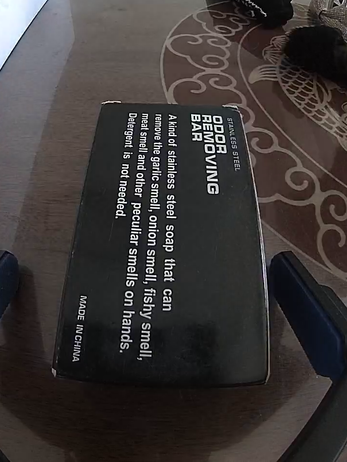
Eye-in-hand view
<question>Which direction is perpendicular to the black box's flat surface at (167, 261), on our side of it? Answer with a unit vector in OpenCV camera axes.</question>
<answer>(0.08, -0.38, -0.92)</answer>
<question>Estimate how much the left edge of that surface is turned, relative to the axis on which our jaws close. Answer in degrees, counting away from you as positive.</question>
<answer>2</answer>
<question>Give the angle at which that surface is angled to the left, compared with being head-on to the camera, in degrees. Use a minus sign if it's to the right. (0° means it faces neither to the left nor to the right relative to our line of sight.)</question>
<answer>-4</answer>
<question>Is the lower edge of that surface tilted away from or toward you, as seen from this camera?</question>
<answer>Toward me</answer>
